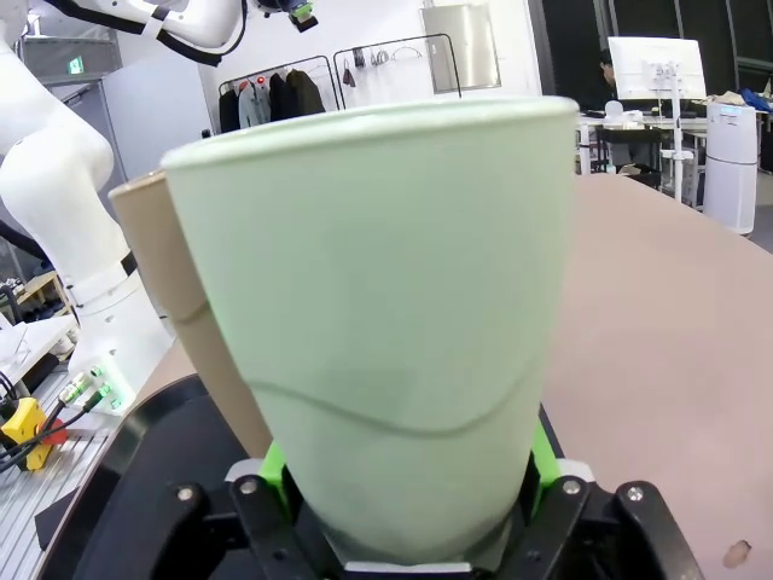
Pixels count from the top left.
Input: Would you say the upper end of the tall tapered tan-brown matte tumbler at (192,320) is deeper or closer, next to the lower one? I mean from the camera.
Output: Closer
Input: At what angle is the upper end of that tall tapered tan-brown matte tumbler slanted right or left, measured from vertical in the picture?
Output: Left by 25 deg
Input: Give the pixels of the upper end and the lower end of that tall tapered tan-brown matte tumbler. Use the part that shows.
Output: (133,180) and (264,455)
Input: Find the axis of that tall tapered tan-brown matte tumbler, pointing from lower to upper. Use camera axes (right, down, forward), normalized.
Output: (-0.15, -0.83, -0.54)
